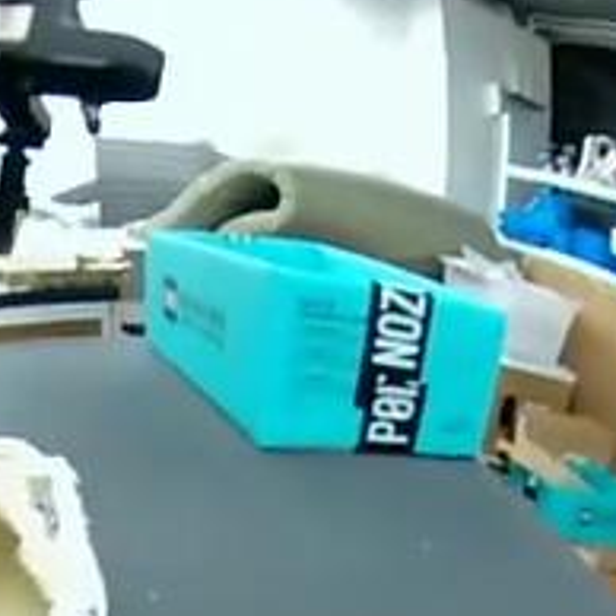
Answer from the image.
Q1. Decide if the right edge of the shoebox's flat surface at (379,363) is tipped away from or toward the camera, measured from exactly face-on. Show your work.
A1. Normal (right, down, forward): x=0.44, y=0.20, z=-0.87
Result: away from the camera

